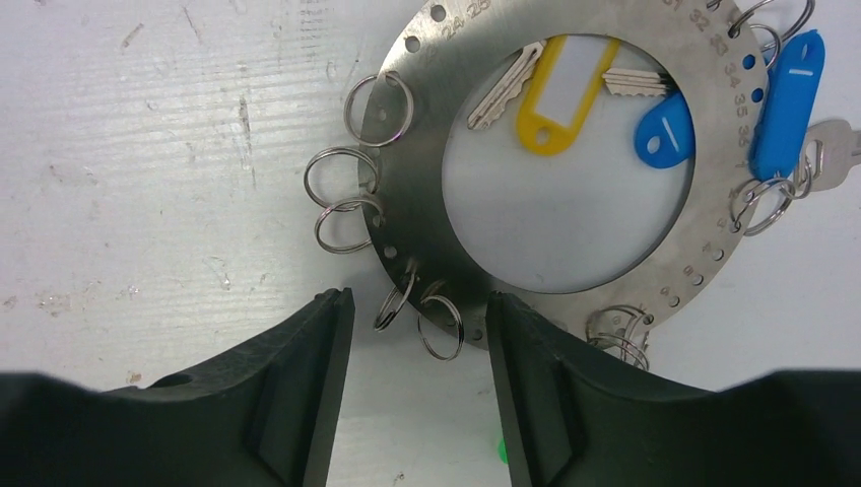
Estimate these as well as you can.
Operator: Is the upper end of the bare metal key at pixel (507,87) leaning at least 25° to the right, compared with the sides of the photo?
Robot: yep
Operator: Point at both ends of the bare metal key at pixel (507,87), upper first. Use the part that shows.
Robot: (544,40) and (472,131)
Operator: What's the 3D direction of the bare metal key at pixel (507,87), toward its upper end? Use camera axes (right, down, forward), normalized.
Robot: x=0.62, y=-0.76, z=-0.17
